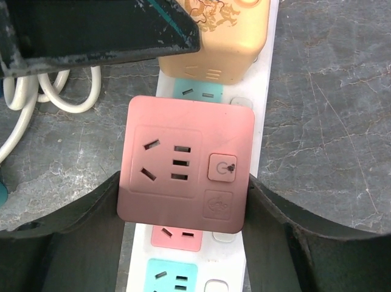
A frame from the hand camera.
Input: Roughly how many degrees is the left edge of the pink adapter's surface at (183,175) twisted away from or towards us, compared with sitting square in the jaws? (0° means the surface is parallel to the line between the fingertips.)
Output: 0 degrees
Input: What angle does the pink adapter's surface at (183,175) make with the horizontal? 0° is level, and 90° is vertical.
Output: 2 degrees
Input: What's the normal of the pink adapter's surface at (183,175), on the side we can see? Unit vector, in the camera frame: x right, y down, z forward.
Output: x=0.03, y=-0.04, z=-1.00
